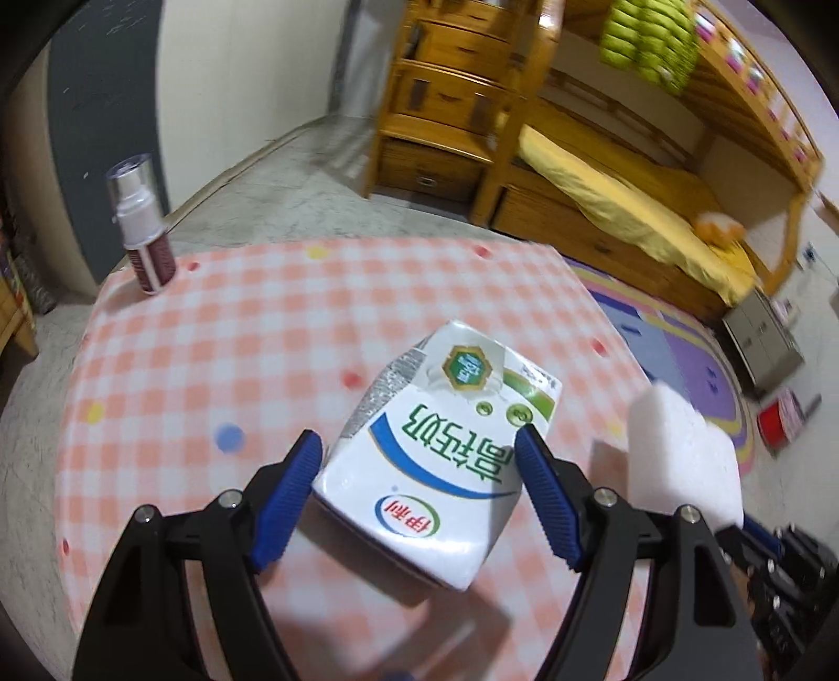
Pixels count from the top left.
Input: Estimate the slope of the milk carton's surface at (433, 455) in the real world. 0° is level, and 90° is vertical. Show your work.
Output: Normal (right, down, forward): [0.19, -0.68, -0.71]
Up: [0.22, -0.62, -0.75]
Result: 4°.
